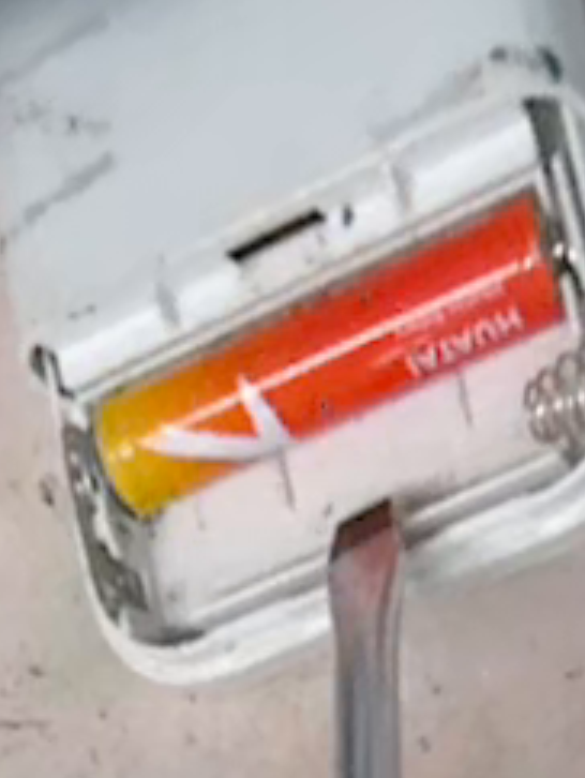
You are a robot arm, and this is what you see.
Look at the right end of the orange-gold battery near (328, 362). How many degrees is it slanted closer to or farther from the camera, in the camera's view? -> Closer by 11°
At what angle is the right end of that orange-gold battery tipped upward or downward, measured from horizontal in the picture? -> Up by 27°
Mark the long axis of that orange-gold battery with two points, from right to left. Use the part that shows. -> (552, 246) and (109, 476)
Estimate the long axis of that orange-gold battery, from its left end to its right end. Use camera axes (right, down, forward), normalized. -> [0.89, -0.42, -0.20]
